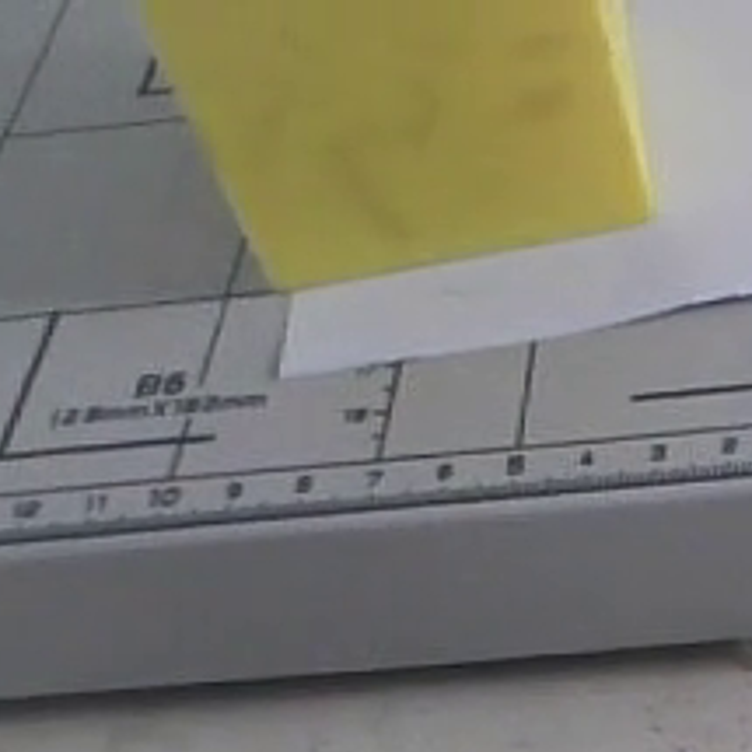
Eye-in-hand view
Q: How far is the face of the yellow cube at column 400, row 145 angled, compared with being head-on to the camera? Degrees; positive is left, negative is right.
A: 1
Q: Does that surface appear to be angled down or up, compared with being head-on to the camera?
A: down
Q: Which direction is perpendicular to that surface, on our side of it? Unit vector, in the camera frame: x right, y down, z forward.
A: (-0.01, 0.66, -0.75)
